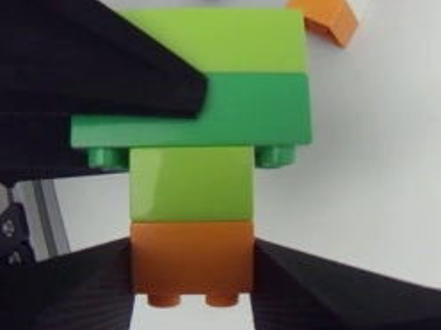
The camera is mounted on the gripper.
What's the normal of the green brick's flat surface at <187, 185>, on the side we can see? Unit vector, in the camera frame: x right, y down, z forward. (0.03, -0.03, -1.00)
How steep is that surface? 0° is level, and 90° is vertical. 34 degrees.
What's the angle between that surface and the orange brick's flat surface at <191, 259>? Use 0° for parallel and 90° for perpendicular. 5 degrees.
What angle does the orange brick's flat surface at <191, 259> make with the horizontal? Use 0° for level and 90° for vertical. 34 degrees.
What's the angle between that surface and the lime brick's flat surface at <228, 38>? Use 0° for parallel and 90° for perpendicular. 7 degrees.
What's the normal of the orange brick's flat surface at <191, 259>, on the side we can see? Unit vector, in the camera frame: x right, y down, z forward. (0.01, 0.06, -1.00)
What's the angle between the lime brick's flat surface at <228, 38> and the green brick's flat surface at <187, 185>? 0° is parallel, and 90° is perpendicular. 2 degrees.
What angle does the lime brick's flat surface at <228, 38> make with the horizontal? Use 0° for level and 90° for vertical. 35 degrees.
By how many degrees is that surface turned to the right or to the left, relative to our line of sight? To the right by 4 degrees.
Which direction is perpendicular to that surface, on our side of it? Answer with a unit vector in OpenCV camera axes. (0.05, -0.07, -1.00)
